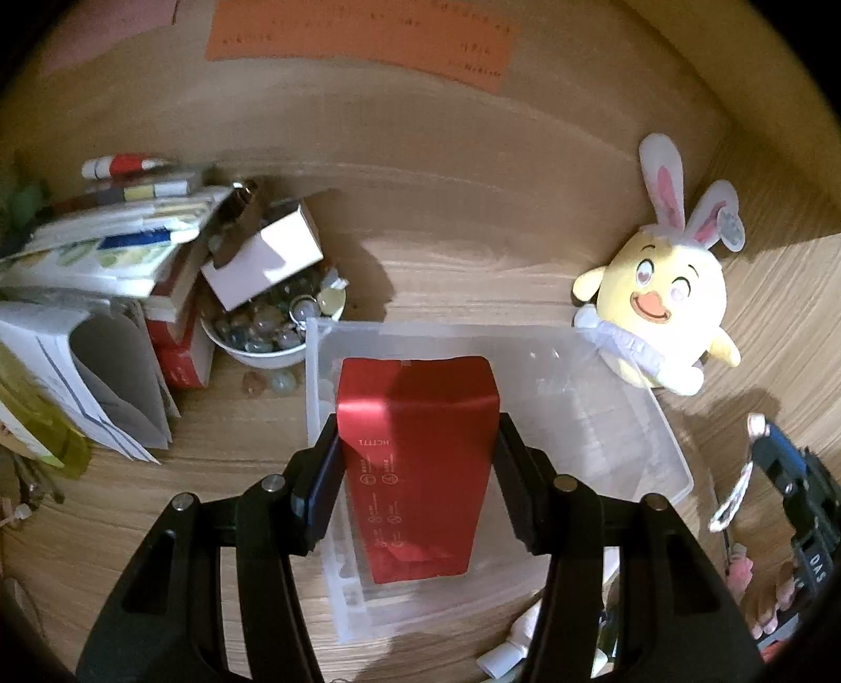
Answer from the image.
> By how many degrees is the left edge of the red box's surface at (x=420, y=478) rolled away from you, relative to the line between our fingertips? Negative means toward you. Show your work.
Normal (right, down, forward): [0.05, 0.33, -0.94]
Line between the fingertips: [1.00, 0.01, 0.02]
Result: -2
